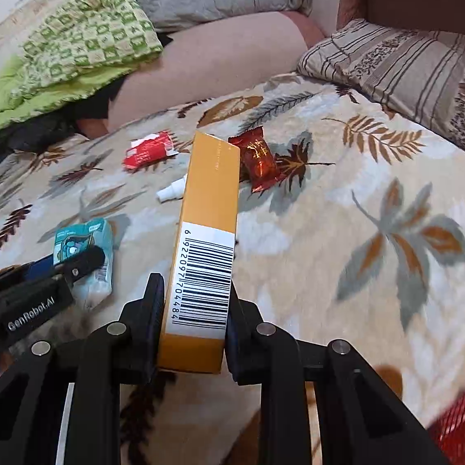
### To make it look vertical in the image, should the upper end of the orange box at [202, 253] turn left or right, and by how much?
Turn it 8° left.

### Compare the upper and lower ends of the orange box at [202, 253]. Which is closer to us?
Lower.

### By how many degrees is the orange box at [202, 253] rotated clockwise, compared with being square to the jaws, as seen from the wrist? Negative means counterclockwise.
11

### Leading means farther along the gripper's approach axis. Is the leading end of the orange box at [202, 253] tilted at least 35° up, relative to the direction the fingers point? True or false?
True.

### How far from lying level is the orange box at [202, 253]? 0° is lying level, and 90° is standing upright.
20°.

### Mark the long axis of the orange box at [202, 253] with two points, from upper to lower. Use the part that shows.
[218, 133] and [184, 371]

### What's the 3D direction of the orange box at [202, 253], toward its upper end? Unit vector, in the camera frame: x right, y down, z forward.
x=0.09, y=-0.93, z=0.36

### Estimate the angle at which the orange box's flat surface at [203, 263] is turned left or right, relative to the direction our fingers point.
15° right.

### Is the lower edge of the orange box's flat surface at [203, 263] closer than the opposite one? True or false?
True.

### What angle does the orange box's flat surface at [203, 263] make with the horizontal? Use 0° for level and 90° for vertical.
39°.

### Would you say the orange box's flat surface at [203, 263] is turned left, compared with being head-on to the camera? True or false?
False.

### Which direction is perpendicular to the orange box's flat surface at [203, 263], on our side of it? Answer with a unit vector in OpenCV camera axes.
x=0.37, y=-0.31, z=-0.88

